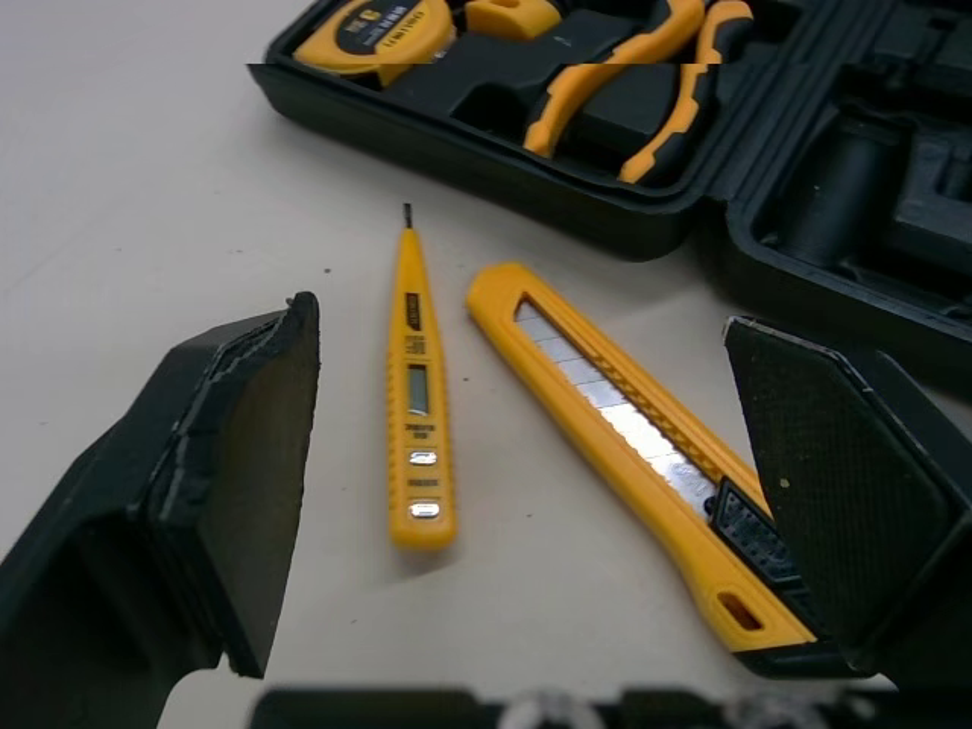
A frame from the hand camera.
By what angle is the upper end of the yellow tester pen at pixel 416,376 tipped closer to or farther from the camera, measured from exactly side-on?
35 deg farther from the camera
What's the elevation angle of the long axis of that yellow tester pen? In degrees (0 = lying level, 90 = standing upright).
2 deg
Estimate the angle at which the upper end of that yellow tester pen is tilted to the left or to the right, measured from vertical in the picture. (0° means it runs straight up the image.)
2 deg to the left
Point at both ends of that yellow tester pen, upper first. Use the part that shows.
410,204 and 423,550
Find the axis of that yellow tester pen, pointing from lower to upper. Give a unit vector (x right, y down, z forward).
(-0.10, -0.84, 0.54)
